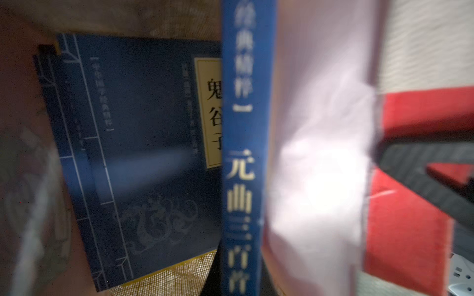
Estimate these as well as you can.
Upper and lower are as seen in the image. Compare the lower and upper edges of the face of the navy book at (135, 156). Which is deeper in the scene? The lower edge.
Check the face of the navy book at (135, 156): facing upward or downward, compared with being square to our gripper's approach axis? Upward.
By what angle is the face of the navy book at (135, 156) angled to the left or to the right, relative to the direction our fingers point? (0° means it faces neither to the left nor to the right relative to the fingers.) 18° to the right.
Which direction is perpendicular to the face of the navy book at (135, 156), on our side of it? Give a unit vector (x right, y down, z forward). (0.31, 0.20, -0.93)
